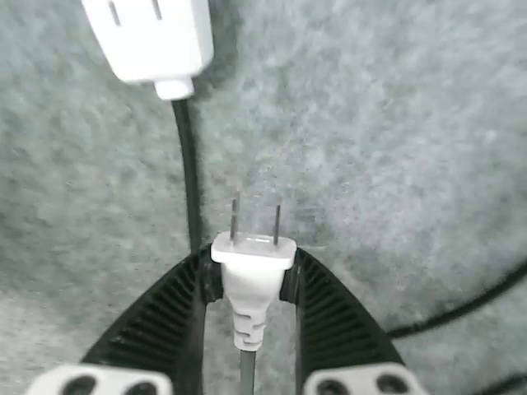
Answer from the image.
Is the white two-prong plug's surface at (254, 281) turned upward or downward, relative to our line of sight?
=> Downward.
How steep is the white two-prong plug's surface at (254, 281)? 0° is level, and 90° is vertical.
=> 9°.
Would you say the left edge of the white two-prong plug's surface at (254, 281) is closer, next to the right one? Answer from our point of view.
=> No.
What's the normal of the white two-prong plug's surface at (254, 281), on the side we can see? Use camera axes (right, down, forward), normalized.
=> (-0.10, 0.33, -0.94)
